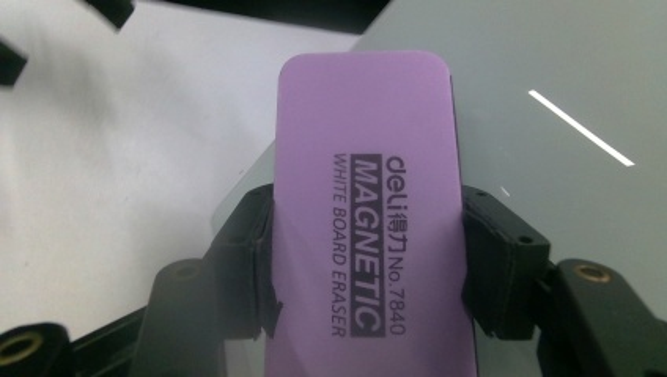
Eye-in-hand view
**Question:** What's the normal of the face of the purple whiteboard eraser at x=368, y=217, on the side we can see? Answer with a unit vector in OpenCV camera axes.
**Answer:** x=-0.07, y=-0.26, z=-0.96

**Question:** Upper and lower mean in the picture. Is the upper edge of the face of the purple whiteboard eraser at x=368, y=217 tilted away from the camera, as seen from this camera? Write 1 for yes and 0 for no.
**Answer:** 1

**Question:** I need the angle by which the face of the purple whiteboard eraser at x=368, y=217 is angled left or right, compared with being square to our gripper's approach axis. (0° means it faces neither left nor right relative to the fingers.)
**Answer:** 6° left

